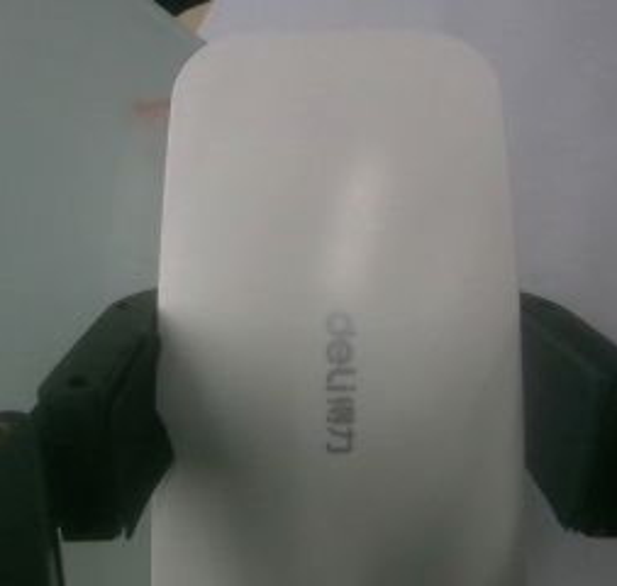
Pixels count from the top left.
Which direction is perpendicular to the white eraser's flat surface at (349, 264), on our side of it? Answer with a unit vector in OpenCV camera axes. x=0.02, y=-0.19, z=-0.98
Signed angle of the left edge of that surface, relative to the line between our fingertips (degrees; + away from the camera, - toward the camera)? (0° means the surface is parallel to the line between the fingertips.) 2
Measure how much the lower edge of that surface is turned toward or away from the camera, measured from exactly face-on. 14 degrees toward
